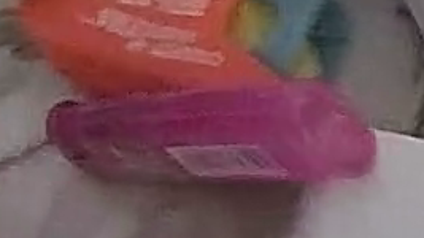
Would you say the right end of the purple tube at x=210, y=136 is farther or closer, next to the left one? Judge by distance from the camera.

Closer

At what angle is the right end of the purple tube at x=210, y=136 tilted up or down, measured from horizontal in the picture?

2° up

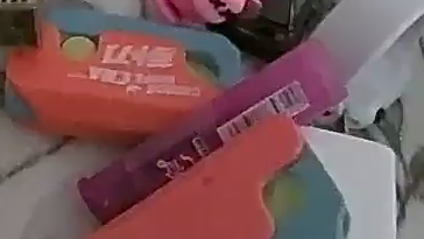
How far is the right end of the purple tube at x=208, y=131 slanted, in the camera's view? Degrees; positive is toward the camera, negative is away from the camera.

3

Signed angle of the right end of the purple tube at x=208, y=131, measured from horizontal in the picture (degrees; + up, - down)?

30

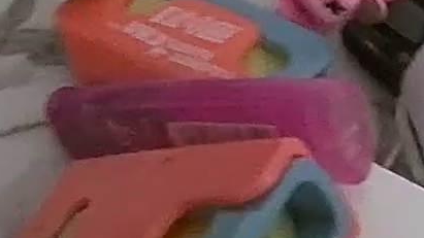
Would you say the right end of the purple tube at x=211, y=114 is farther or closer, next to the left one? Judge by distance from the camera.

Closer

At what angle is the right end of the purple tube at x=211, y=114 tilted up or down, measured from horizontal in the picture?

1° up

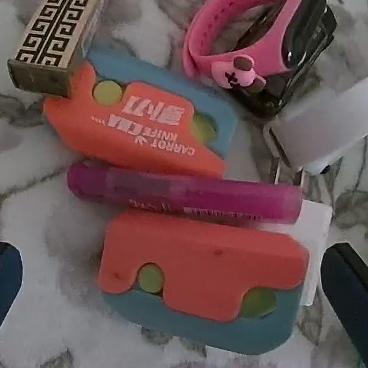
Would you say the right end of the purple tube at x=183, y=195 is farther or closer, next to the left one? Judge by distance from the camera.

Closer

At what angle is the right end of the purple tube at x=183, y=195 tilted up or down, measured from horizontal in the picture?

7° down

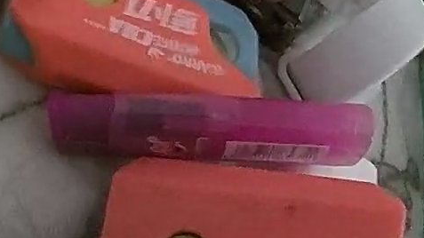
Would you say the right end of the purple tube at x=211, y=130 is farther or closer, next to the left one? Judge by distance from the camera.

Farther

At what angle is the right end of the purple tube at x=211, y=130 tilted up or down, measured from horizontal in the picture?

3° down

